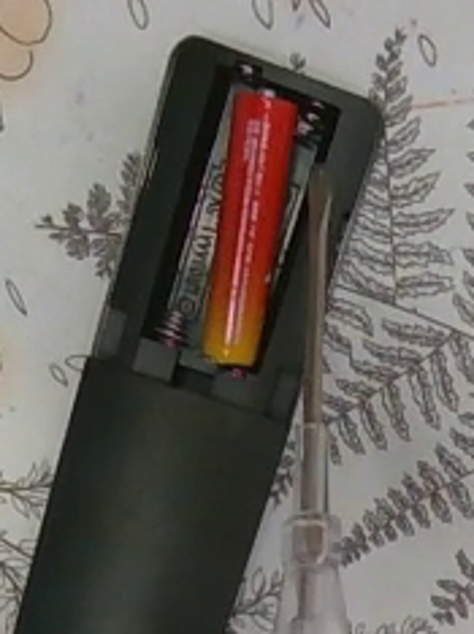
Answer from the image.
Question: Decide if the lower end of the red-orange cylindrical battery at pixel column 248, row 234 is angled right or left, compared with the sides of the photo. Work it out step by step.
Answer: Ends: lower column 228, row 366; upper column 269, row 91
Result: left

